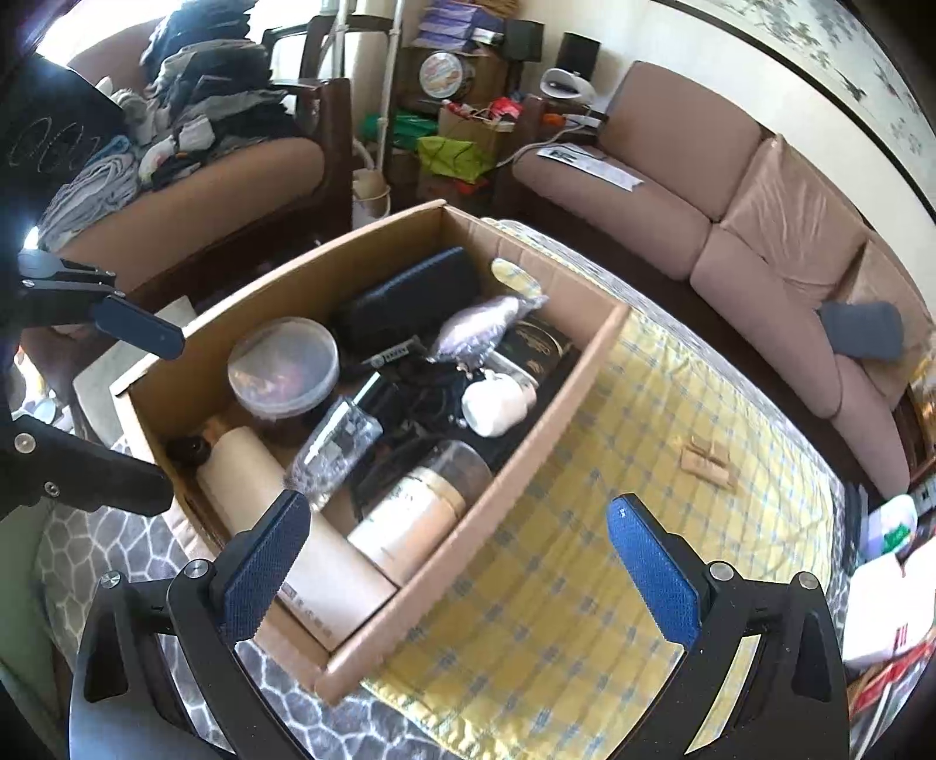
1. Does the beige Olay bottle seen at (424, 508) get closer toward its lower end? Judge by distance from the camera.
Yes
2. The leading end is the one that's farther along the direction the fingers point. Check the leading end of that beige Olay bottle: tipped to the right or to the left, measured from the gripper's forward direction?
To the right
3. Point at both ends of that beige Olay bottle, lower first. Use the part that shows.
(373, 566) and (474, 450)
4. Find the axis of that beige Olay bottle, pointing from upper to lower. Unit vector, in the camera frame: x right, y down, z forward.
[-0.56, 0.56, -0.61]
